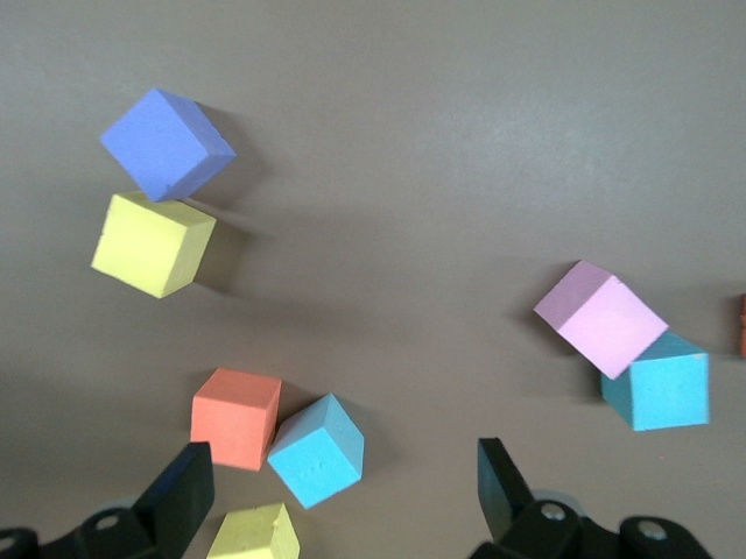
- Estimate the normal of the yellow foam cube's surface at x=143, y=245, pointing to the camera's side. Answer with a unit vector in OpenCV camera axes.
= (-0.02, 0.22, -0.98)
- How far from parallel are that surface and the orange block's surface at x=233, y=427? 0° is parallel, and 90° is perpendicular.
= 1°
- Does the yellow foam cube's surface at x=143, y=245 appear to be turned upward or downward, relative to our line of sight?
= downward
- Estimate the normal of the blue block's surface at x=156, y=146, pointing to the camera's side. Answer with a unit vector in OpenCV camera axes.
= (-0.03, 0.23, -0.97)
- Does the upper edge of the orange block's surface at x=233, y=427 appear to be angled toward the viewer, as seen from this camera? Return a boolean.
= true
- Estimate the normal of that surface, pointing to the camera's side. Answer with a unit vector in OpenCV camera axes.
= (-0.01, 0.20, -0.98)
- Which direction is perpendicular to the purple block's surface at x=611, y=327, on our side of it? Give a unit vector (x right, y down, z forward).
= (-0.05, 0.22, -0.97)
